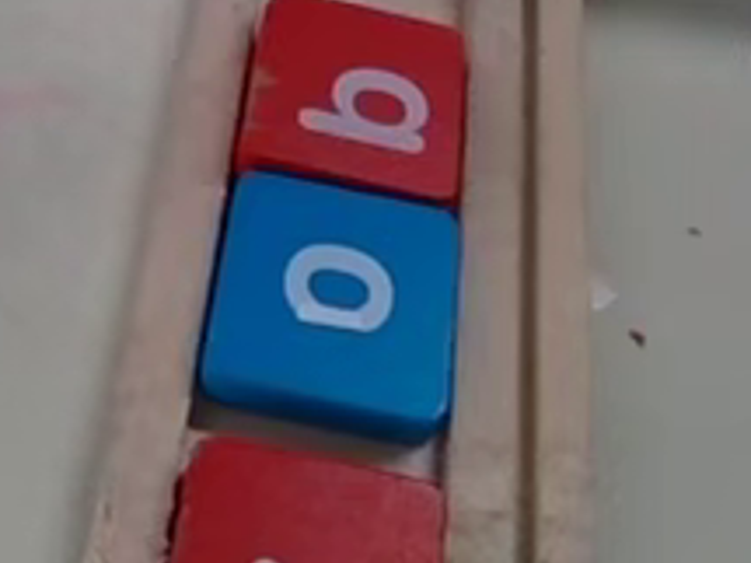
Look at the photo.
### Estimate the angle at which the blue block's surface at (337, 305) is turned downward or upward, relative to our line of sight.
26° upward

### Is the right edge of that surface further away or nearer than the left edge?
further away

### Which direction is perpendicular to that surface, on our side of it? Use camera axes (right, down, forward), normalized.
x=0.20, y=-0.45, z=-0.87

